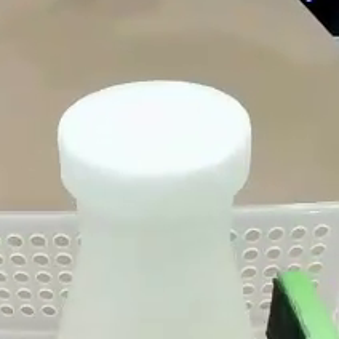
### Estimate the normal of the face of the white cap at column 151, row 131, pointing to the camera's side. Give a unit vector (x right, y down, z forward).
[0.01, -0.81, -0.59]

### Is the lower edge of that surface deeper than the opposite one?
no

